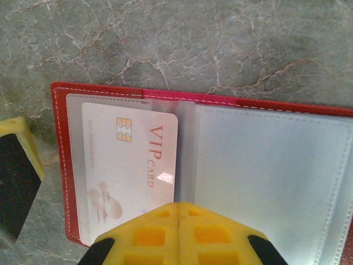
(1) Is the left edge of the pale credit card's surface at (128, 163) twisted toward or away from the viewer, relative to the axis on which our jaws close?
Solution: away
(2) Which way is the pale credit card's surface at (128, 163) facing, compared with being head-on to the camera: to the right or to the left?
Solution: left
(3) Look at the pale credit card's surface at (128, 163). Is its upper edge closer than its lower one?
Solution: yes
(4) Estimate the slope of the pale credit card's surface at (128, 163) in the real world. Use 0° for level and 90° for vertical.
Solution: 1 degree
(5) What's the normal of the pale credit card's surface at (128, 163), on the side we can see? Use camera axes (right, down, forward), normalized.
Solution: [-0.40, 0.23, -0.89]
